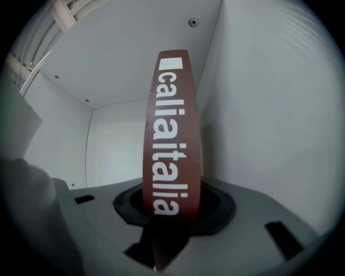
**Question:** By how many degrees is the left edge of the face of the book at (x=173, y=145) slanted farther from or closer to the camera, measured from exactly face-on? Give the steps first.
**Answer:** Normal (right, down, forward): x=-0.11, y=-0.18, z=-0.98
Result: 6° farther

